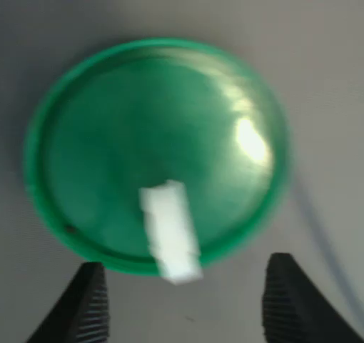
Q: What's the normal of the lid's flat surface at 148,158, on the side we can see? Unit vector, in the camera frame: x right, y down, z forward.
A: (0.06, 0.40, -0.92)
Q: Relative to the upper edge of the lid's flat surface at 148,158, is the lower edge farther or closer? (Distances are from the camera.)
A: Farther.
